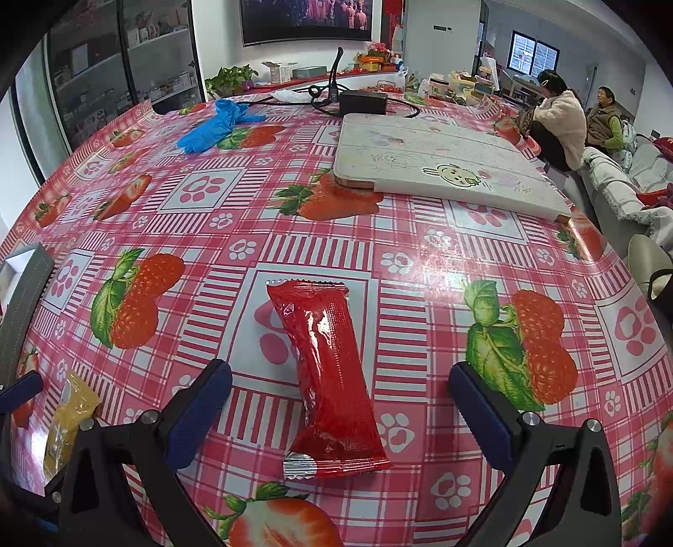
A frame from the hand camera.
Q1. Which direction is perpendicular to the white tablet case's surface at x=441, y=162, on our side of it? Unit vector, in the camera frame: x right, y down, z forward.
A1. [-0.01, -0.62, -0.78]

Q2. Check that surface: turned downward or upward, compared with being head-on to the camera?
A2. up

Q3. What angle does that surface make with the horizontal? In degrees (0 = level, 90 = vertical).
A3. 0 deg

